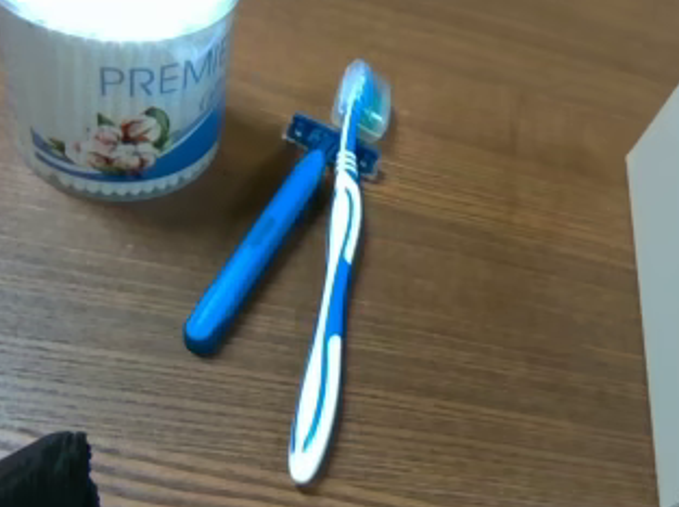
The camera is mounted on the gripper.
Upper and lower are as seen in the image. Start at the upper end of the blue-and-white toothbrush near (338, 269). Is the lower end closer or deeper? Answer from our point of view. Closer
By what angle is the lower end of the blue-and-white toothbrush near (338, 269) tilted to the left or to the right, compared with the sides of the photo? Left by 8 degrees
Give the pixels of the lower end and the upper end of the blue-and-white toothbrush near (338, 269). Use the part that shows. (306, 485) and (369, 62)
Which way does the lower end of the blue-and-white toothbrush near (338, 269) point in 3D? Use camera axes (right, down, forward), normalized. [-0.12, 0.82, -0.56]
